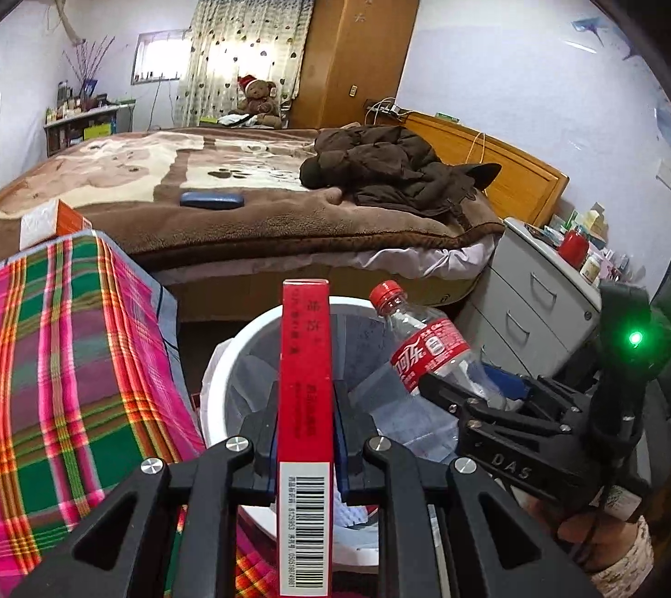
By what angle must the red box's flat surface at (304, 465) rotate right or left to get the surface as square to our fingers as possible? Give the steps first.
Normal (right, down, forward): x=0.06, y=-0.55, z=-0.83
Fingers: x=-0.11, y=-0.20, z=0.97
Result: turn it right by 4 degrees
